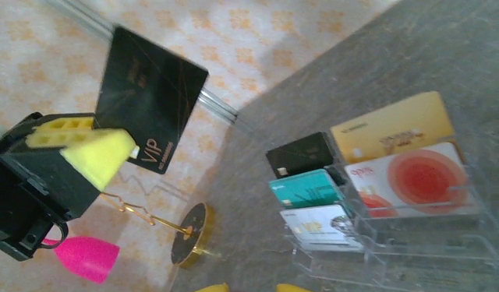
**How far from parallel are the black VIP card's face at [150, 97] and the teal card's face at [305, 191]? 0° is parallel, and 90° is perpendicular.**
39 degrees

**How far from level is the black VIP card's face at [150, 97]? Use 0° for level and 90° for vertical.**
86 degrees

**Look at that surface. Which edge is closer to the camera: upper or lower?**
upper

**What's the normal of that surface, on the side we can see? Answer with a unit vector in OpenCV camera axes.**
x=-0.03, y=0.55, z=-0.84

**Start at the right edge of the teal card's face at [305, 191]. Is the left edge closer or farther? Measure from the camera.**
farther

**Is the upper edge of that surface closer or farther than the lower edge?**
closer

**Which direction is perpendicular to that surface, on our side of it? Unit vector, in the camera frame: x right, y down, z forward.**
x=-0.64, y=0.50, z=-0.58

